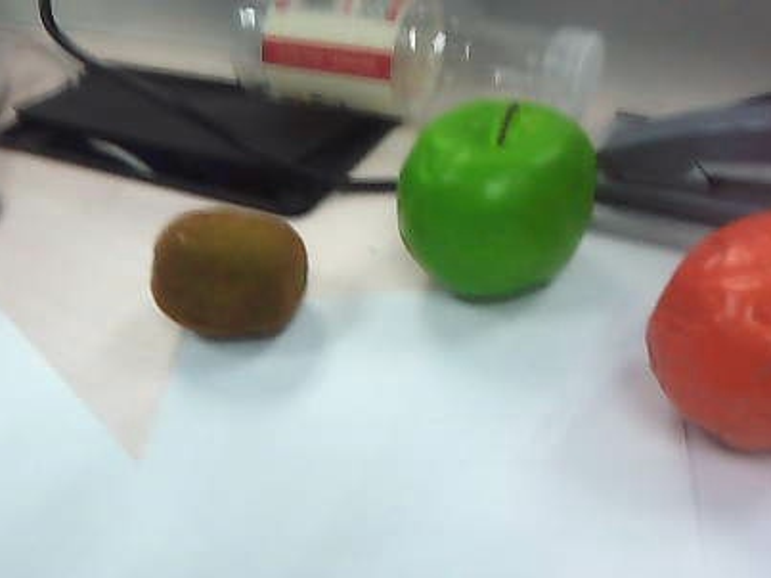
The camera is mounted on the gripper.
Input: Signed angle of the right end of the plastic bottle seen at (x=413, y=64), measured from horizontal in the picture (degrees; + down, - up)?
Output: 0
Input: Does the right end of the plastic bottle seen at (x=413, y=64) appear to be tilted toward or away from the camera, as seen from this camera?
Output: Toward.
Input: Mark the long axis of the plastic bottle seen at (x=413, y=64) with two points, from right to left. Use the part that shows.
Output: (x=602, y=65) and (x=234, y=62)
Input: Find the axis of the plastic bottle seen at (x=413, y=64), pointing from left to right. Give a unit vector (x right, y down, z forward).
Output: (0.95, 0.12, -0.29)
